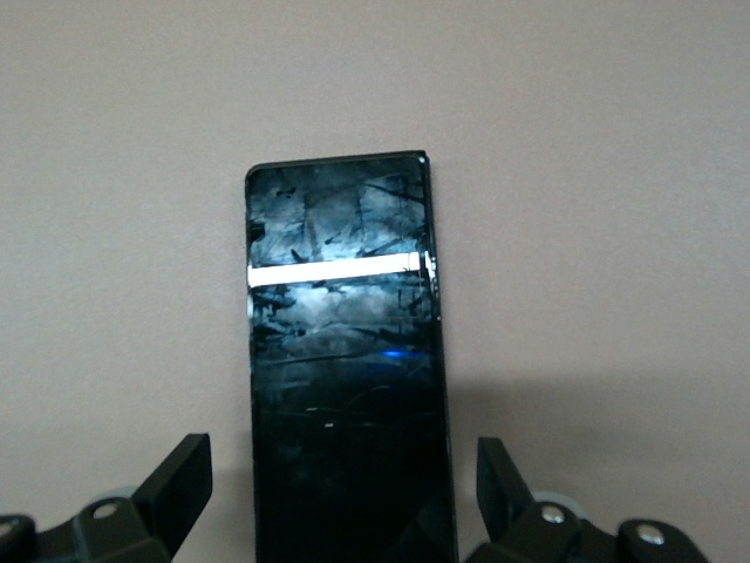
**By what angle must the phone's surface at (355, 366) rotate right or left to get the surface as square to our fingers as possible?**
turn it right by 4°

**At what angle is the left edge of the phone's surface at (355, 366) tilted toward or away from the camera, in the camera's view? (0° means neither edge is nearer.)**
away by 6°

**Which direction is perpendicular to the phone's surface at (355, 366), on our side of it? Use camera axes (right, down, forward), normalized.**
x=-0.06, y=-0.10, z=-0.99

